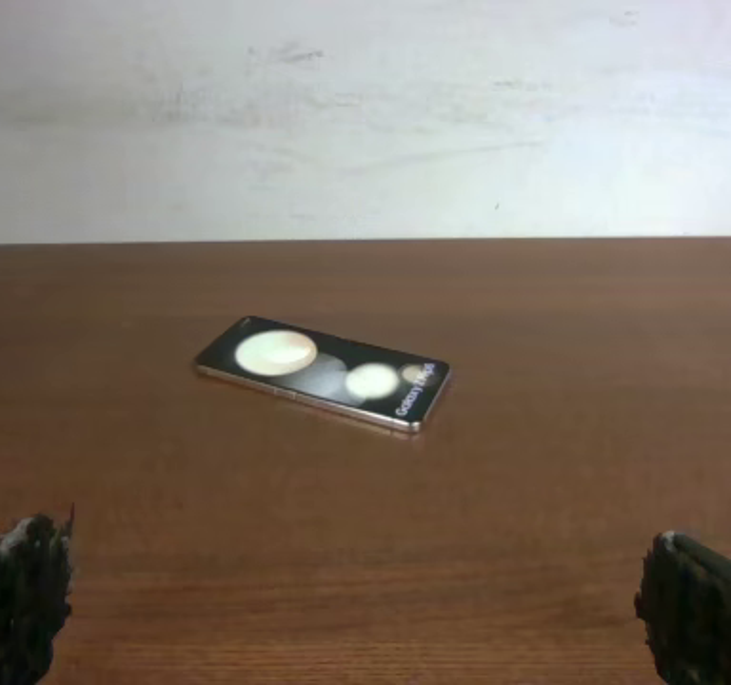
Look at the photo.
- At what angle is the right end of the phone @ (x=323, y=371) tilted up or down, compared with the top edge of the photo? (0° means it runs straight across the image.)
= 17° down.
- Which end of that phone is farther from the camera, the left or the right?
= Left.
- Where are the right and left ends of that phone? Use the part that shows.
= (x=442, y=406) and (x=202, y=334)
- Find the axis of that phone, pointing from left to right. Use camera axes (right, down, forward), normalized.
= [0.88, 0.24, -0.41]
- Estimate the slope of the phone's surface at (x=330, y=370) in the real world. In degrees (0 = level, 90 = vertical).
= 3°.
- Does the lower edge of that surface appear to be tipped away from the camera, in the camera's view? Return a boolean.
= False
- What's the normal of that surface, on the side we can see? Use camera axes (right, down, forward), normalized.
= [-0.03, -0.83, -0.56]
